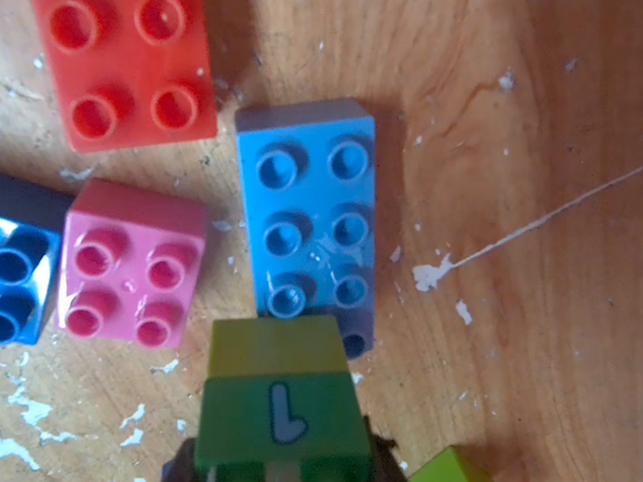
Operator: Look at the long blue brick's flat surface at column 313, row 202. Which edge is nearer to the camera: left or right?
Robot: The left edge.
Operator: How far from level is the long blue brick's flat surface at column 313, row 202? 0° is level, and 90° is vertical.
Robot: 3°.
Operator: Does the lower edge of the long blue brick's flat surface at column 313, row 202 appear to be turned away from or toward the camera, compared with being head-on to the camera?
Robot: Away from the camera.
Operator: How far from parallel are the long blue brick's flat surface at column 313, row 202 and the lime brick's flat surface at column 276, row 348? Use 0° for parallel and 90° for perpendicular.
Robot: 86°.
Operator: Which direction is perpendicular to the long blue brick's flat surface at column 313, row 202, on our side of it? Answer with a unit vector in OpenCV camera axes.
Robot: x=0.21, y=0.41, z=-0.89
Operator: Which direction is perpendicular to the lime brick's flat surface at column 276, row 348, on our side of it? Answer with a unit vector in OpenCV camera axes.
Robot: x=0.01, y=-0.88, z=-0.48
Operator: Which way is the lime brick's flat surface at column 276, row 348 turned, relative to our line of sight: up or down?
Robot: Up.
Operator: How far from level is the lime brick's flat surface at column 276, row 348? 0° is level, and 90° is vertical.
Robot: 90°.
